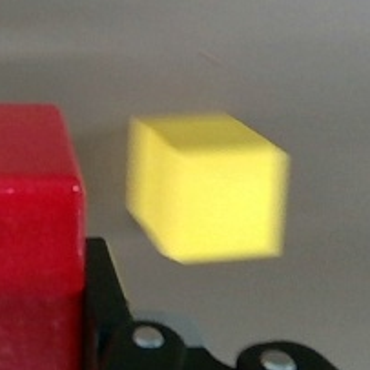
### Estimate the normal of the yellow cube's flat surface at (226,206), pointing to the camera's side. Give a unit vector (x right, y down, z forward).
(0.35, 0.36, -0.86)

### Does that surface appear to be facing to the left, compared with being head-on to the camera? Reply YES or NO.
NO

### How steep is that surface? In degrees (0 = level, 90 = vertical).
3 degrees

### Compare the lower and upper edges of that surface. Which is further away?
Lower

